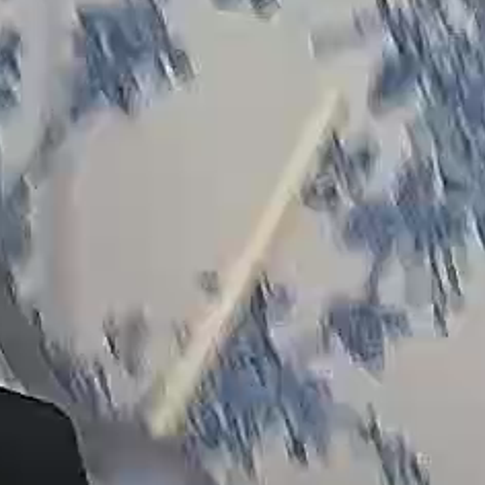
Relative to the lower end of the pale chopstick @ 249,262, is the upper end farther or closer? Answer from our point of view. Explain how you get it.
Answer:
Ends: upper 338,86; lower 154,435
Axis, lower to upper (right, down, forward): x=0.40, y=-0.75, z=0.52
Result: farther
